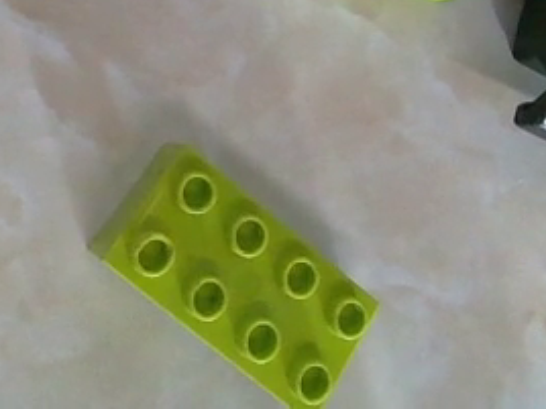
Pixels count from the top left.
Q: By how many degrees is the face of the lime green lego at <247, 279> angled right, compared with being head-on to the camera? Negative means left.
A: 22
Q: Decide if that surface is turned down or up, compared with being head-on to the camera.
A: down
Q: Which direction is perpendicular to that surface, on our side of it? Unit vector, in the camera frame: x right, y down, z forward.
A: x=0.40, y=0.07, z=-0.91
